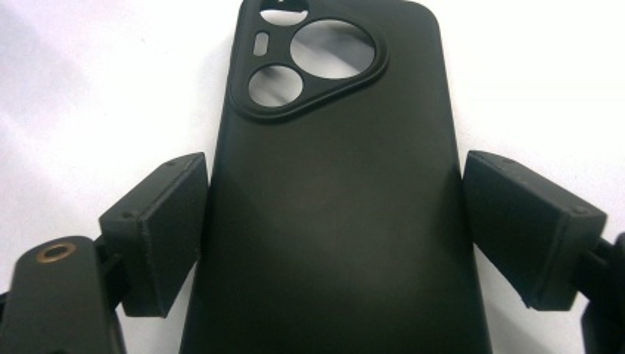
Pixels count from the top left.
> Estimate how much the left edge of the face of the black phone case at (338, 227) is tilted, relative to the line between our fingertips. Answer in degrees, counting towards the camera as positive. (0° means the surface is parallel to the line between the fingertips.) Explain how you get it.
Normal (right, down, forward): [-0.01, -0.39, -0.92]
Line between the fingertips: [1.00, 0.01, 0.01]
Result: -1
